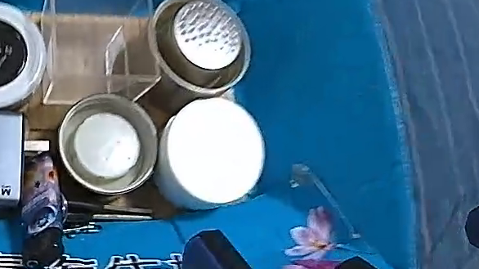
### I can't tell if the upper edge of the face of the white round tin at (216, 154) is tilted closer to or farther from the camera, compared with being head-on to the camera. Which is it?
farther

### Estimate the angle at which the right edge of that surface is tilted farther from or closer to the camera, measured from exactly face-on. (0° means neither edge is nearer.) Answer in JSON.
{"direction": "farther", "degrees": 24}

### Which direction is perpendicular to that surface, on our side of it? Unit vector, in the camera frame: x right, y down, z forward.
[0.43, -0.27, -0.86]

